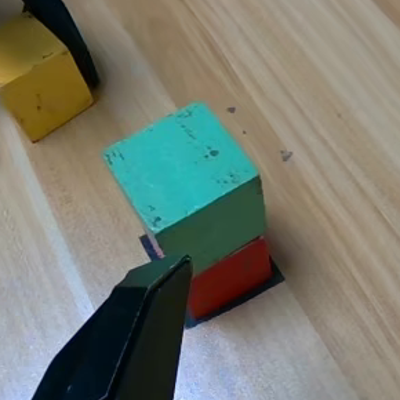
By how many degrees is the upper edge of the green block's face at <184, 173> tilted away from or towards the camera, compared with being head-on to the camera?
37 deg away from the camera
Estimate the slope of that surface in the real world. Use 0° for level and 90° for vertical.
1 deg
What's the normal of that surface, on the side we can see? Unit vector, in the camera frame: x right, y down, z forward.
(-0.18, -0.54, -0.82)
